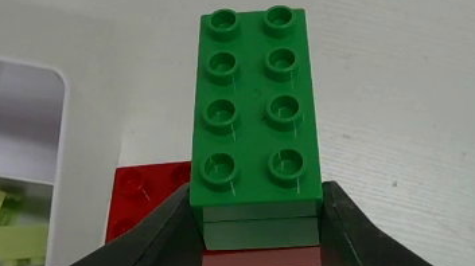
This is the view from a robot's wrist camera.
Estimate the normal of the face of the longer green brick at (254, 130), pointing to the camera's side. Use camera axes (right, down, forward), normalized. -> [-0.10, -0.46, -0.88]
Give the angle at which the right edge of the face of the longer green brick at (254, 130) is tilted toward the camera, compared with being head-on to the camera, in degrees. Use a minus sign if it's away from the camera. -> 5
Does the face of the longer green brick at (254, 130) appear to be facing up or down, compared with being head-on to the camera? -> Up.
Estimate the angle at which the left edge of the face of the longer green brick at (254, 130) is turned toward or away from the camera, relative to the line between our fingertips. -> Away from the camera by 1°.
